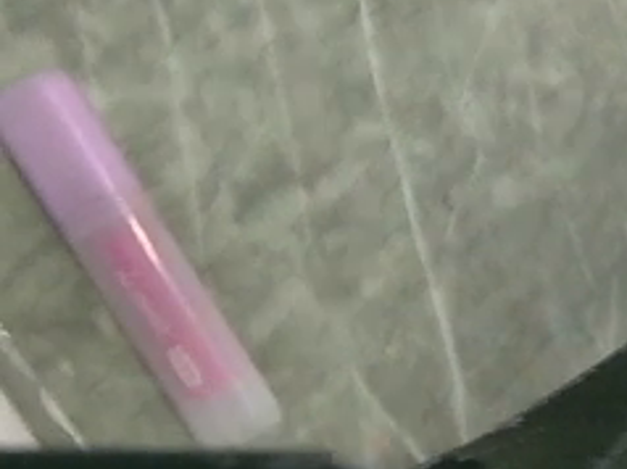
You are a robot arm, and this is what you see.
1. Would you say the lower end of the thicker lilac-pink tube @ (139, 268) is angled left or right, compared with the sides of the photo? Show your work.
Ends: lower (244, 444); upper (26, 79)
Result: right
